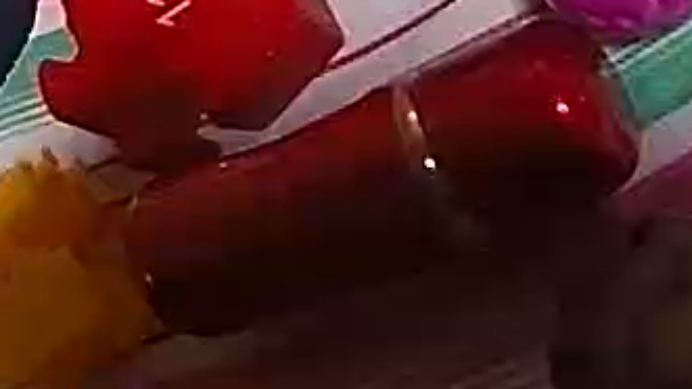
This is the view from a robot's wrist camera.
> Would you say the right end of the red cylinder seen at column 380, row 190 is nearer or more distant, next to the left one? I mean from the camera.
nearer
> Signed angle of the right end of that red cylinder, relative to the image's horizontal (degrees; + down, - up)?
-22
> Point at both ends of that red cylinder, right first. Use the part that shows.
column 618, row 87 and column 137, row 277
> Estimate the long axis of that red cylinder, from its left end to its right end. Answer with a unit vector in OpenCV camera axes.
[0.85, -0.36, -0.39]
